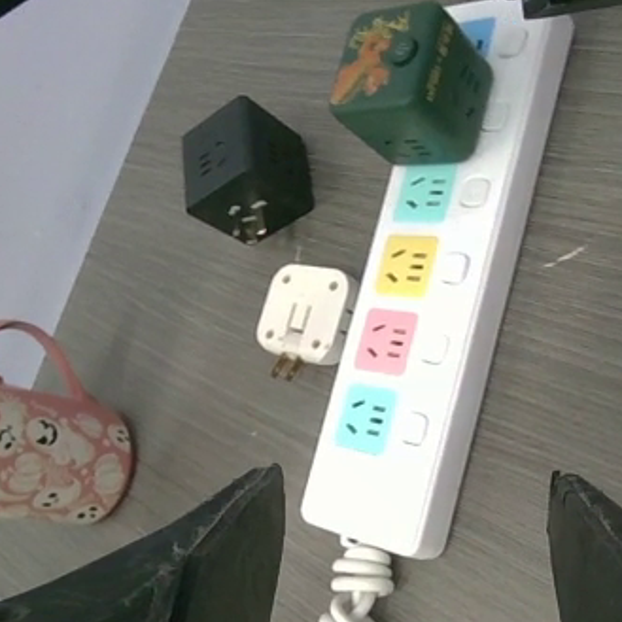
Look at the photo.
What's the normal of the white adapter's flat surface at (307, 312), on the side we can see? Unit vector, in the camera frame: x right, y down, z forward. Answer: (-0.65, -0.29, -0.71)
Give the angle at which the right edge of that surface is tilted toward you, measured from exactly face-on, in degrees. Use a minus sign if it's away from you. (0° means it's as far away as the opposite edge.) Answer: 43
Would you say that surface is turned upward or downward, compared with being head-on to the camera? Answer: up
